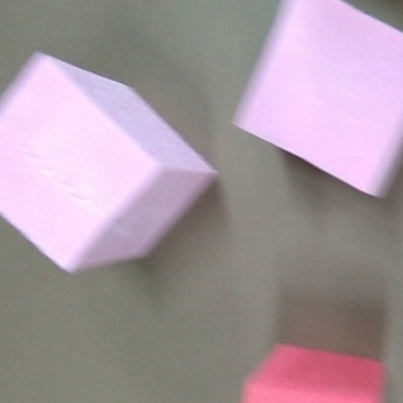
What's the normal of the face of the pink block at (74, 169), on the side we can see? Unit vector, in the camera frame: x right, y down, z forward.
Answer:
(-0.37, 0.03, -0.93)
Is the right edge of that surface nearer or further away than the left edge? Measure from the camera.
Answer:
Nearer
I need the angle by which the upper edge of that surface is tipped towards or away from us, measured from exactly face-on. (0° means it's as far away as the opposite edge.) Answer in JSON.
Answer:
{"direction": "none", "degrees": 0}
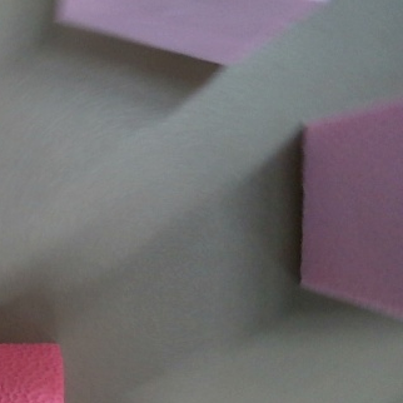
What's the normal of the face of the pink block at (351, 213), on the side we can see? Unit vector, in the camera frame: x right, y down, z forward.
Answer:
(-0.95, 0.01, -0.31)
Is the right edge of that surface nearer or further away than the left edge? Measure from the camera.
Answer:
Nearer
